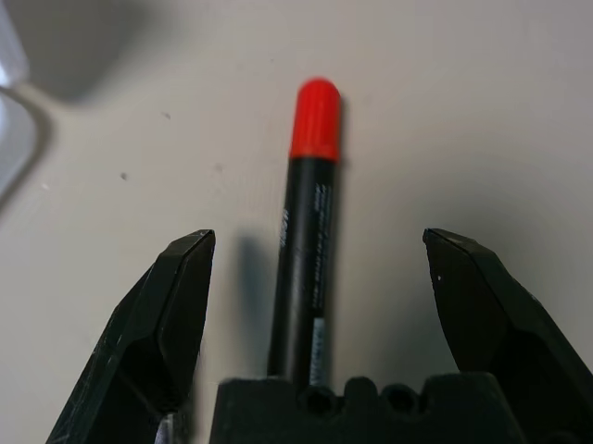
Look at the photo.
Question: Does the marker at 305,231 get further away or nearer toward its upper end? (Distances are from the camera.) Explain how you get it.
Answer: Ends: upper 321,78; lower 289,387
Axis, lower to upper (right, down, forward): x=0.11, y=-0.98, z=0.16
Result: further away

